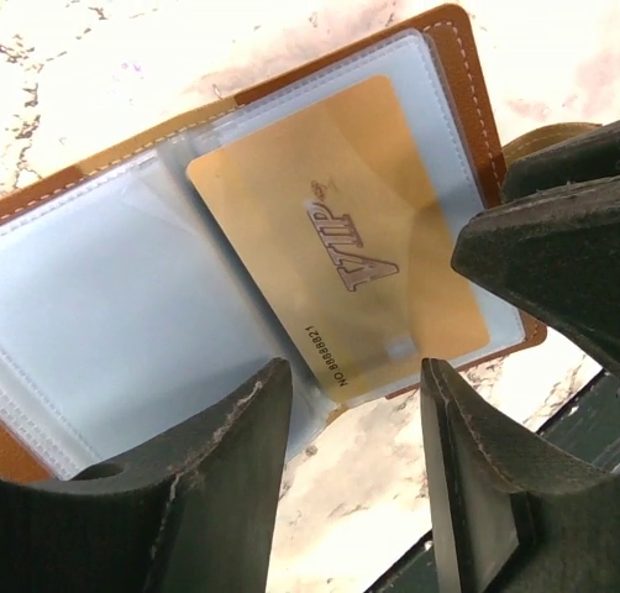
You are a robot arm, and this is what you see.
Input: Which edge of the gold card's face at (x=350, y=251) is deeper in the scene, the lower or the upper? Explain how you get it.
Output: Normal (right, down, forward): x=0.05, y=0.43, z=-0.90
Result: the lower edge
